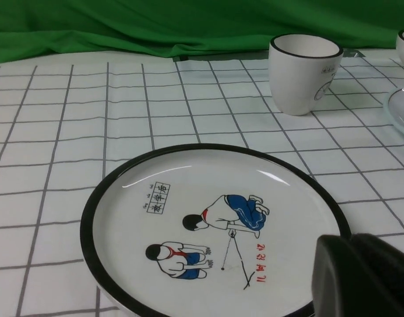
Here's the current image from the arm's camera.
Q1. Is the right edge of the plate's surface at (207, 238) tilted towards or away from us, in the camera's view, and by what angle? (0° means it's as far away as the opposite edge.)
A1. 6° away

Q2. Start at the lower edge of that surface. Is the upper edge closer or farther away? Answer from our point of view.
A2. Farther away

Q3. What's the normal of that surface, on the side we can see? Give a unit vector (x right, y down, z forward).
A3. (0.06, -0.81, -0.58)

